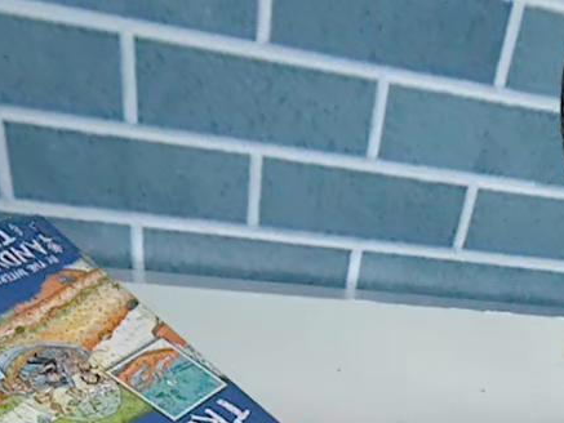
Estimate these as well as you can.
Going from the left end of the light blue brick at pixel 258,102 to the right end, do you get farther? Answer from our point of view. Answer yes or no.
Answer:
Yes.
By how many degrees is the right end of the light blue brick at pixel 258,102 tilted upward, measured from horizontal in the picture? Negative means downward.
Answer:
-10
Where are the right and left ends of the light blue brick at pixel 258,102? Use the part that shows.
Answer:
373,123 and 136,80
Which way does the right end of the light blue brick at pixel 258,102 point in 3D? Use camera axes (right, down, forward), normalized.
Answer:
(0.98, 0.06, 0.19)
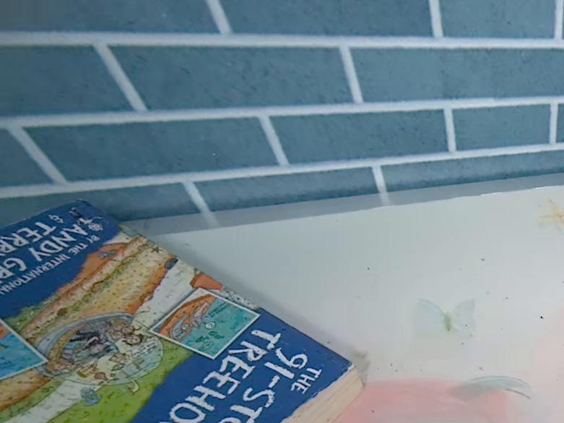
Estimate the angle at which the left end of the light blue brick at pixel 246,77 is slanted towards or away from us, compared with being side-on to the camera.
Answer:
Away from us by 3°.
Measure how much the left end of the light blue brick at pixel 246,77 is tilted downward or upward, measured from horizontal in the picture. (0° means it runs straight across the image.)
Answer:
0°.
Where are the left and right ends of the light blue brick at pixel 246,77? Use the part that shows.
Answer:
127,78 and 347,77
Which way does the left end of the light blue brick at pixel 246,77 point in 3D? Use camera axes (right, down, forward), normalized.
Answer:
(-0.97, 0.25, 0.08)
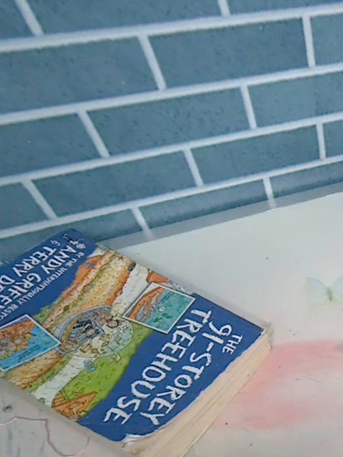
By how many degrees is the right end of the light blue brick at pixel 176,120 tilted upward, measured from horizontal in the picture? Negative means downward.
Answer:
10
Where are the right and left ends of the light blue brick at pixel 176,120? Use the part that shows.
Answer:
247,108 and 98,134
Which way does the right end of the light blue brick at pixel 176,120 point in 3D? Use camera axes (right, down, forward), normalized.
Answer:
(0.94, -0.33, -0.08)
